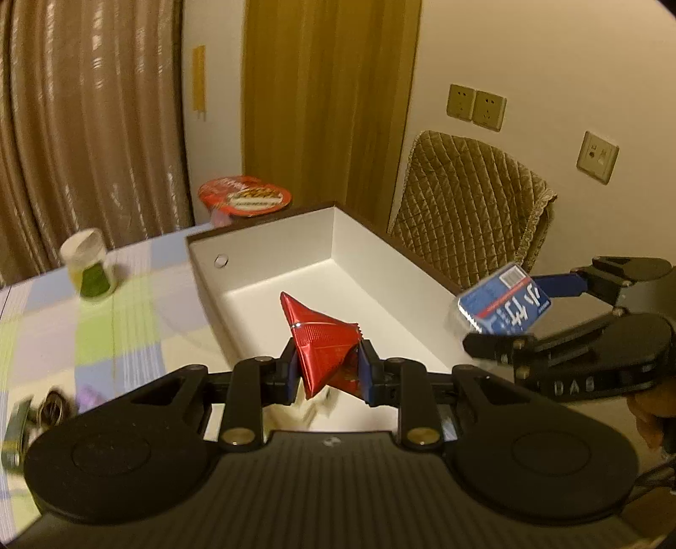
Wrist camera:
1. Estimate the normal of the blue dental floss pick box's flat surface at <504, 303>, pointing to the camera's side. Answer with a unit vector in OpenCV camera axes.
(0.02, -0.67, -0.74)
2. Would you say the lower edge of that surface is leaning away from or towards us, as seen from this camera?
Towards
